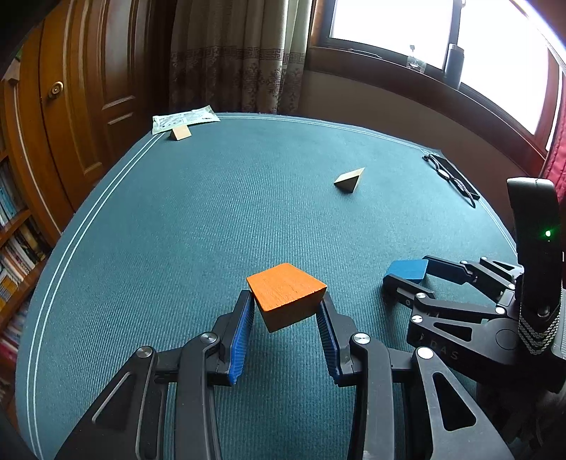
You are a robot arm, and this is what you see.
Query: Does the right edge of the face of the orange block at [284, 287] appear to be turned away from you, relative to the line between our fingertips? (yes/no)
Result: No.
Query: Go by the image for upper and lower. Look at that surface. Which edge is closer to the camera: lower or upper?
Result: Lower.
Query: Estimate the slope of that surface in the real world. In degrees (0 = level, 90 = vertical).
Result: 33 degrees.
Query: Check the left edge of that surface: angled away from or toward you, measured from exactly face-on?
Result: Away.
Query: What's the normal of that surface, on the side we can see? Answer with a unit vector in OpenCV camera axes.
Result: [-0.15, -0.95, -0.29]
